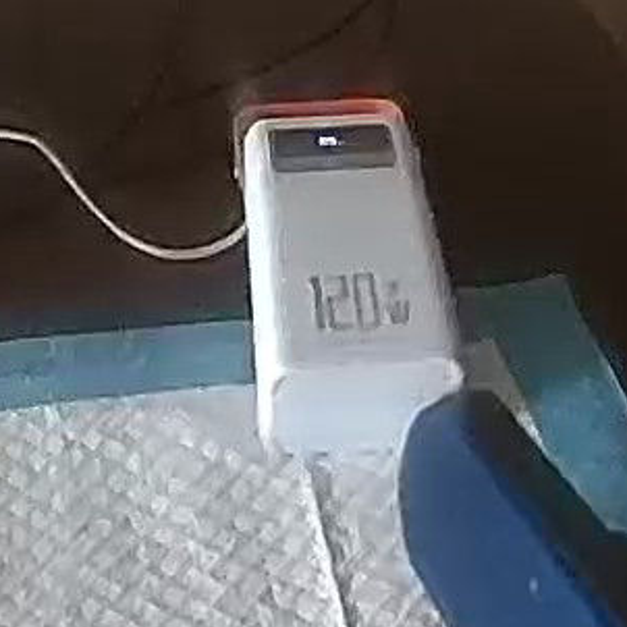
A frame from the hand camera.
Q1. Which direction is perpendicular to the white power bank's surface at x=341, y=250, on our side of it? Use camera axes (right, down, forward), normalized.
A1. x=0.02, y=-0.74, z=-0.67

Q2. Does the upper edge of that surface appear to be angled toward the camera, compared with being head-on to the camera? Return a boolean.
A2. False

